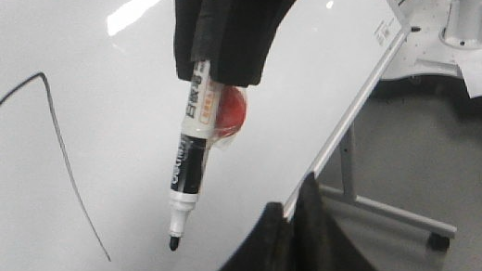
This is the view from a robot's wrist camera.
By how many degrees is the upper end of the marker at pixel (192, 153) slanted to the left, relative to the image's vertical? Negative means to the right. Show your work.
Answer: Ends: upper (211, 61); lower (172, 250)
Result: -12
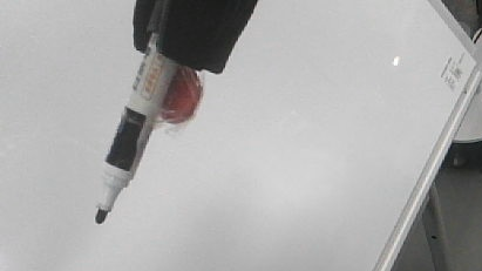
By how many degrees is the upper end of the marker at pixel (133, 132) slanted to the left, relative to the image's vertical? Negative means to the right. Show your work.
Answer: Ends: upper (167, 40); lower (98, 223)
Result: -21
